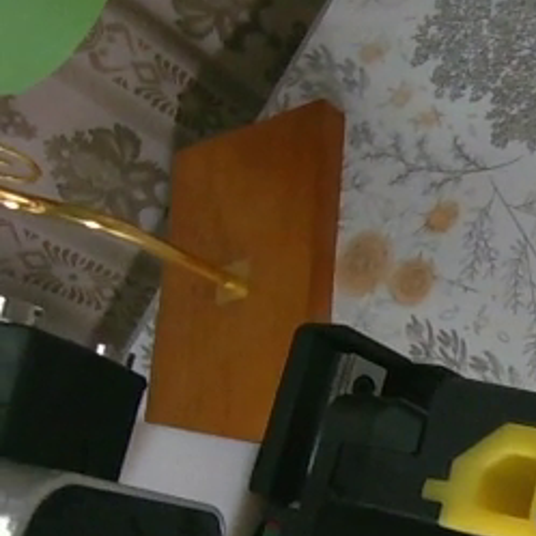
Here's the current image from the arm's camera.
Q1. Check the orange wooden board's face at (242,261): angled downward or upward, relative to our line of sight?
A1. up

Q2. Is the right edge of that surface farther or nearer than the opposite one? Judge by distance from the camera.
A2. nearer

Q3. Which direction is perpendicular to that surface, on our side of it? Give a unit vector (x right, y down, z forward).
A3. (-0.68, -0.40, -0.61)

